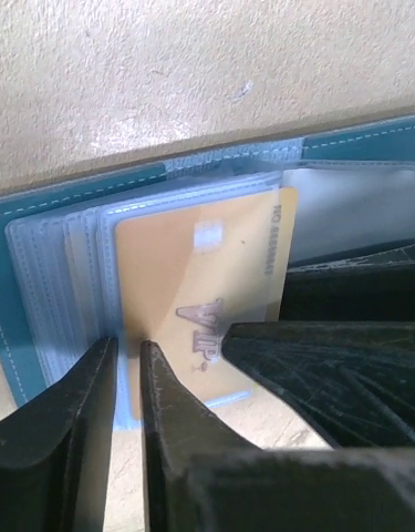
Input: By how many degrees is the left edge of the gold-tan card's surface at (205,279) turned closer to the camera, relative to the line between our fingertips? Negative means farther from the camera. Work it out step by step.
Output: Normal (right, down, forward): (0.36, 0.54, -0.76)
Line between the fingertips: (0.99, 0.01, 0.13)
Result: 15
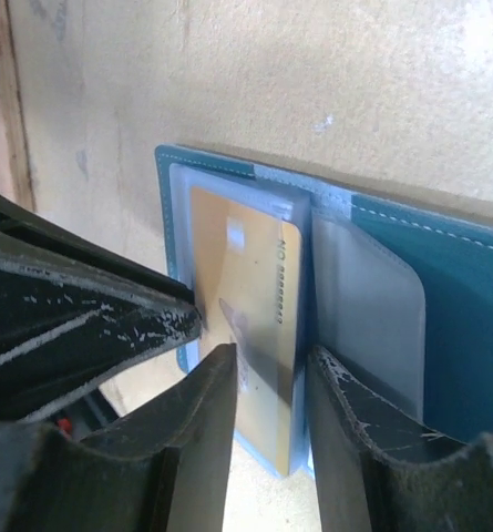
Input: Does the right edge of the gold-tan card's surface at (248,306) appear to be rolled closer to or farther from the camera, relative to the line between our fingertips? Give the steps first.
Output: Normal (right, down, forward): (-0.77, 0.24, -0.59)
Line between the fingertips: (1.00, 0.00, -0.06)
Result: closer
